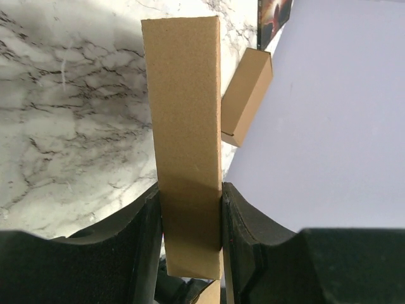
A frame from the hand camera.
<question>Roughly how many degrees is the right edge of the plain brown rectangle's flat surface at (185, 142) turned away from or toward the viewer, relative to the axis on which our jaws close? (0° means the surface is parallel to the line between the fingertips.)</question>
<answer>toward the viewer by 5 deg</answer>
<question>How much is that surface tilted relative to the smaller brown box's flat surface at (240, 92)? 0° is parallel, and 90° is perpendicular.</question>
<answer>36 deg</answer>
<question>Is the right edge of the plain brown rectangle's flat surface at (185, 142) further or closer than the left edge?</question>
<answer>closer</answer>
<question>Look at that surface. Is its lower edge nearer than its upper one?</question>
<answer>nope</answer>
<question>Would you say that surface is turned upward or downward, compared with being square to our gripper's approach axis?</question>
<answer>upward</answer>
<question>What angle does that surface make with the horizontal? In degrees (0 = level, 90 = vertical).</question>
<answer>66 deg</answer>
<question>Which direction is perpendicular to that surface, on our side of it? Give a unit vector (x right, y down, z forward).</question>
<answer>[-0.09, 0.35, -0.93]</answer>
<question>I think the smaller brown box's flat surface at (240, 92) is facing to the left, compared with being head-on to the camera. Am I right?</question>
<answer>yep</answer>
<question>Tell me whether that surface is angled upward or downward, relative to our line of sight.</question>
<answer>upward</answer>
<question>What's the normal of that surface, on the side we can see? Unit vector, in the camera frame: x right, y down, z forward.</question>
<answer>[-0.31, -0.23, -0.92]</answer>
